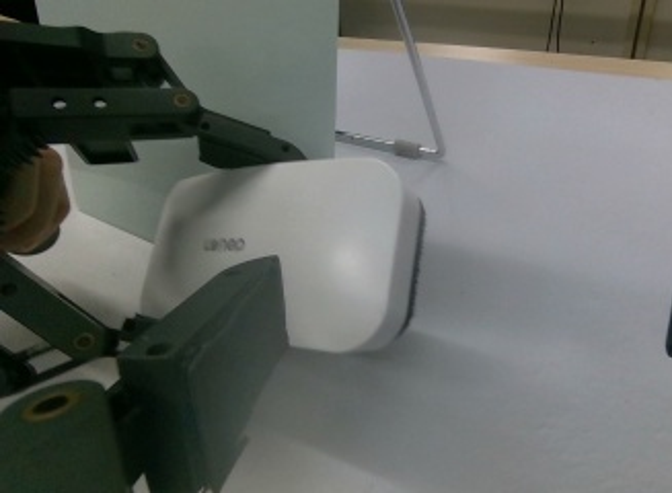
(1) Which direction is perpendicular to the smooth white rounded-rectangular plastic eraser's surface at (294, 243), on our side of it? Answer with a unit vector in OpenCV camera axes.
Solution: [-0.56, -0.28, -0.78]
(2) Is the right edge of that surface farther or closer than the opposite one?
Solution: Closer.
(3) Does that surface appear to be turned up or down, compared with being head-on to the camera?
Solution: Up.
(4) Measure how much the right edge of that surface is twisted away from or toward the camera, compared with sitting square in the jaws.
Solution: 23° toward.
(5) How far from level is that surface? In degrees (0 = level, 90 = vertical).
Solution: 36°.
